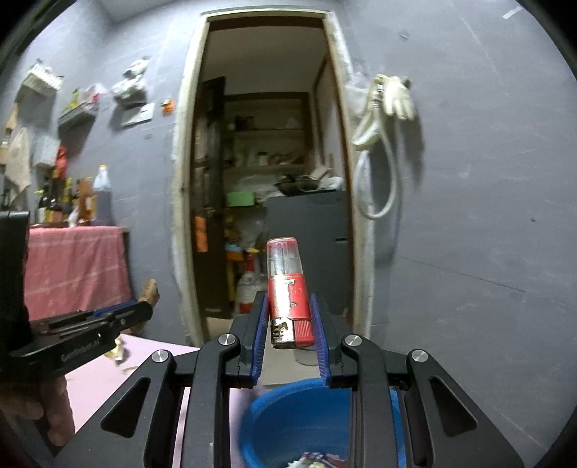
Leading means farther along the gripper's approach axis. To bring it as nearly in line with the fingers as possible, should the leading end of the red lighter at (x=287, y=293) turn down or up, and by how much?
Turn it 28° down

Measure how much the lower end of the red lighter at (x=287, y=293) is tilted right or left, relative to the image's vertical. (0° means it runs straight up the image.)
7° right

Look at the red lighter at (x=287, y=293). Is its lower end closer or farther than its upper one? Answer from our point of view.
Closer

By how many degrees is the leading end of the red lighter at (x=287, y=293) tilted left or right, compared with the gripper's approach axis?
6° left

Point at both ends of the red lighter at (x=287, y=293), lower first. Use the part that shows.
(x=294, y=348) and (x=281, y=237)

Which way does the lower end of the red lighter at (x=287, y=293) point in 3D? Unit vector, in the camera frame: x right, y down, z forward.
[0.10, 0.65, -0.75]

